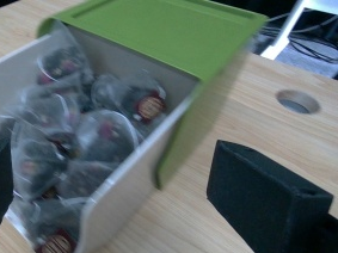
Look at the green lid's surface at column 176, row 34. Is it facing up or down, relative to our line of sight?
Up.
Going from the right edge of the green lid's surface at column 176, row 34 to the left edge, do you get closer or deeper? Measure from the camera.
Closer.
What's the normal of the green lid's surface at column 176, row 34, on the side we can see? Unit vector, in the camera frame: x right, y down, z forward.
(0.21, -0.73, -0.65)
